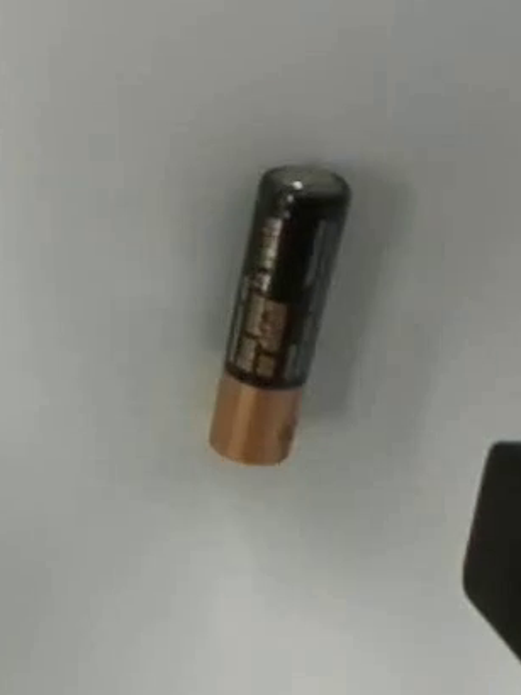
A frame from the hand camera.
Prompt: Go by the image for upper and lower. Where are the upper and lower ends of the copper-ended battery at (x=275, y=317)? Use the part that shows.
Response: (x=312, y=167) and (x=240, y=462)

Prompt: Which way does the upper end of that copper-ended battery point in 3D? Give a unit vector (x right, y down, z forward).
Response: (0.20, -0.90, -0.39)

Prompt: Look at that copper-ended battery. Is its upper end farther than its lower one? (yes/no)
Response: no

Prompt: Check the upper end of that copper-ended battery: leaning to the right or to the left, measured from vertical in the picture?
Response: right

